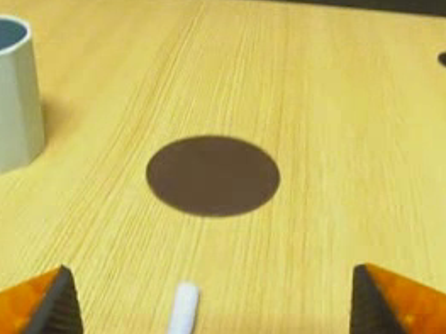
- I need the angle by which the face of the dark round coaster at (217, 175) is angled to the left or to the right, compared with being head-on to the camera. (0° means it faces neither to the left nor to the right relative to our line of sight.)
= Right by 5°.
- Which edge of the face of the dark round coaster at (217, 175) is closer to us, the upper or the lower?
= Lower.
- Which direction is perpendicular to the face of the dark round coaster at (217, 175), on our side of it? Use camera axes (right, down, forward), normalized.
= x=0.07, y=-0.75, z=-0.66
